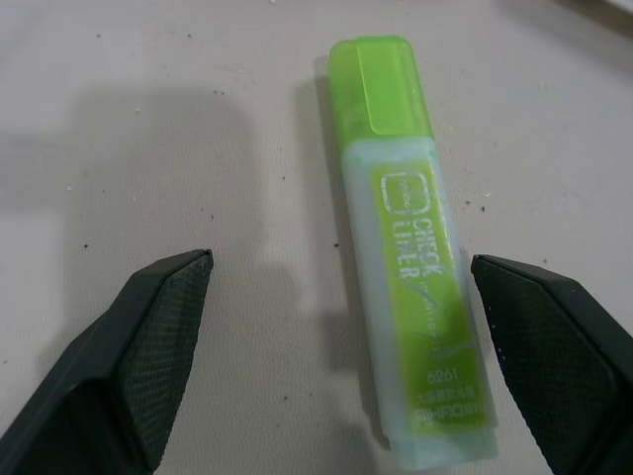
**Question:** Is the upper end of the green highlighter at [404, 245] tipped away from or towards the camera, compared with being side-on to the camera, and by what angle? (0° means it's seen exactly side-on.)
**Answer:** 17° away

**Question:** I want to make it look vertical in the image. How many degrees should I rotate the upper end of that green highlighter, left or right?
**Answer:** Turn it 11° right

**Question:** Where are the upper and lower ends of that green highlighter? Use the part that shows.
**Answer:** [364, 35] and [444, 468]

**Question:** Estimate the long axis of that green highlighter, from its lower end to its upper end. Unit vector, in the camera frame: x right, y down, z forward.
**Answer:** x=-0.12, y=-0.96, z=0.27

